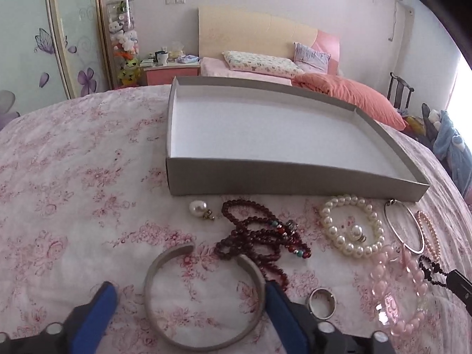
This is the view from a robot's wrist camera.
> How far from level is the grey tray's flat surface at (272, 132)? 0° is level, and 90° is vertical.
1°.
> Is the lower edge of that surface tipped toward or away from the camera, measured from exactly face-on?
Toward.
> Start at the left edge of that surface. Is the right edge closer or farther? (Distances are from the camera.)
Farther.
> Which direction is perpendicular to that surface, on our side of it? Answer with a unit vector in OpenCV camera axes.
(0.15, -0.73, -0.67)
